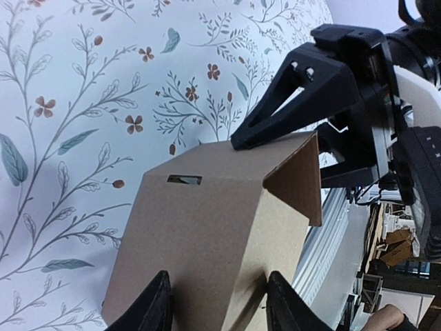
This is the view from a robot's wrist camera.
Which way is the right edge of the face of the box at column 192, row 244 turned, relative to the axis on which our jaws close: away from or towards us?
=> Towards
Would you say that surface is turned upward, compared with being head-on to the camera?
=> Yes
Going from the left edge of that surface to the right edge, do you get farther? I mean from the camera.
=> No
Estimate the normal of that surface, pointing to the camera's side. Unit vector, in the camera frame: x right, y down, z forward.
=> x=-0.65, y=-0.40, z=-0.65
